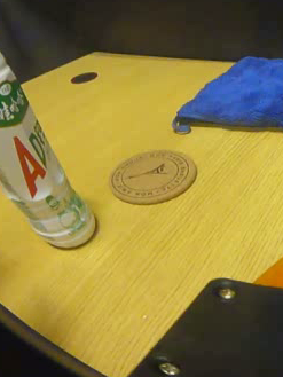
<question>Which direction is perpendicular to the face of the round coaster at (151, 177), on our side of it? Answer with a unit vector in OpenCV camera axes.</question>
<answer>[-0.34, -0.75, -0.57]</answer>
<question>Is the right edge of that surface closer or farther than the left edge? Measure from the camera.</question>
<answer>Closer.</answer>
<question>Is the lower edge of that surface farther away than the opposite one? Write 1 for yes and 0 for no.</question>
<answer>0</answer>
